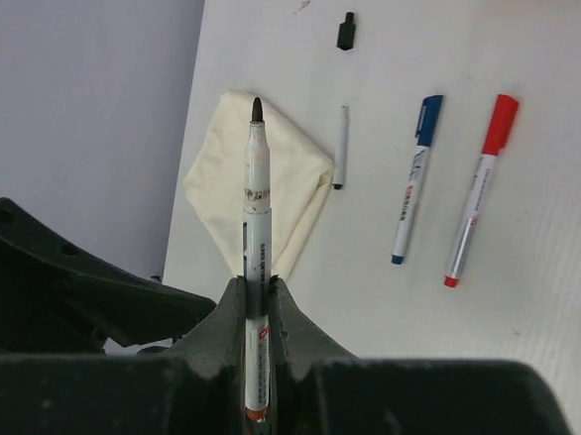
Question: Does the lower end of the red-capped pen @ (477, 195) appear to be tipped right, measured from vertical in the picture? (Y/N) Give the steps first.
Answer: Ends: lower (447, 286); upper (510, 95)
Result: N

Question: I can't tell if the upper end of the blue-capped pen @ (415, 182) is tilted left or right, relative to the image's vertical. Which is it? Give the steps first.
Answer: Ends: upper (434, 94); lower (397, 264)
Result: right

